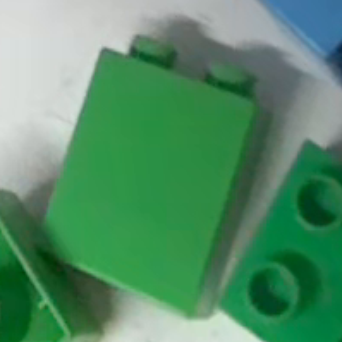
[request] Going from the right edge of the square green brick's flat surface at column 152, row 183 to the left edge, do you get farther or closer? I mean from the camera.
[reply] farther
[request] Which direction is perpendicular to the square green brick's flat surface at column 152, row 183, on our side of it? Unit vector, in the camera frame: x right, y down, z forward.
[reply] (-0.24, -0.09, -0.97)
